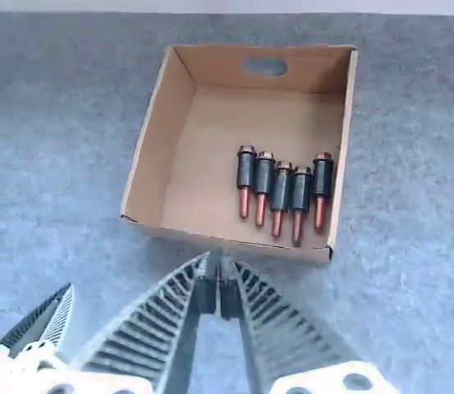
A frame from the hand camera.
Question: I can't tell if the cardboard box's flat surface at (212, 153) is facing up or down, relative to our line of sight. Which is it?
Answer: up

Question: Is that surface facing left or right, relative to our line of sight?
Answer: left

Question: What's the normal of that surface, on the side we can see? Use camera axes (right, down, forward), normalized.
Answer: x=-0.31, y=-0.32, z=-0.89

